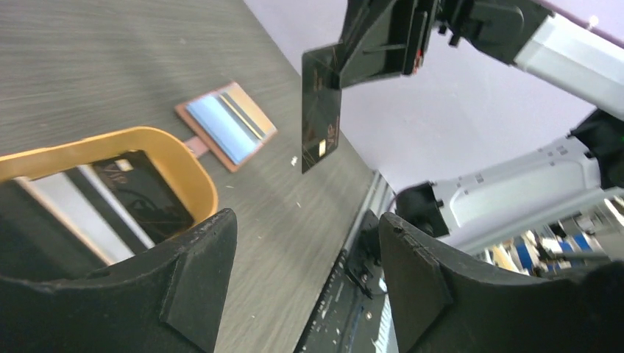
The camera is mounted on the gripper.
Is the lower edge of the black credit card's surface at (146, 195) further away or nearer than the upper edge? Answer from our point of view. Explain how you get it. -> Normal (right, down, forward): [0.73, -0.51, -0.46]
Result: nearer
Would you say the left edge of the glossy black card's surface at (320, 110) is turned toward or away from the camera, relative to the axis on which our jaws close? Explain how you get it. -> Normal (right, down, forward): [0.81, 0.32, -0.50]
Line between the fingertips: [1.00, 0.00, 0.00]
Result: toward
